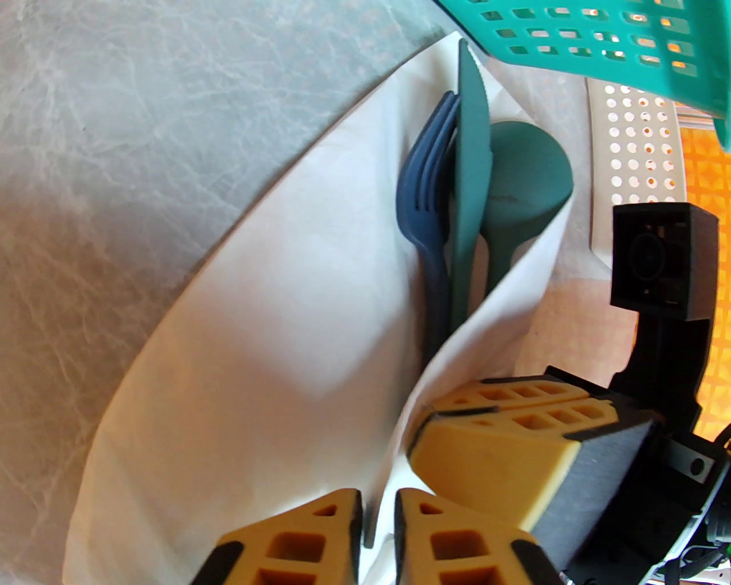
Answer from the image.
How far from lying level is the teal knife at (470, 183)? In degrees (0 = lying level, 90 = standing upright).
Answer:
4 deg
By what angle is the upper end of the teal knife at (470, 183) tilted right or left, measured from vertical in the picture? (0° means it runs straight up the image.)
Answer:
4 deg right
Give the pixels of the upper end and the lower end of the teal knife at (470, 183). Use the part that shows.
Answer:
(475, 39) and (455, 331)
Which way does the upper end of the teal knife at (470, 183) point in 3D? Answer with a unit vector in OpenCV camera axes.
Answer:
x=0.08, y=-0.98, z=-0.17
